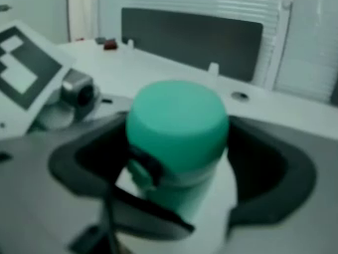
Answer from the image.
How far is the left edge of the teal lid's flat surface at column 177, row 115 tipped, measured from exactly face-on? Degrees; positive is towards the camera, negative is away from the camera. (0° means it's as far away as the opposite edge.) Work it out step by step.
Normal (right, down, forward): x=0.03, y=-0.57, z=-0.82
Result: 4

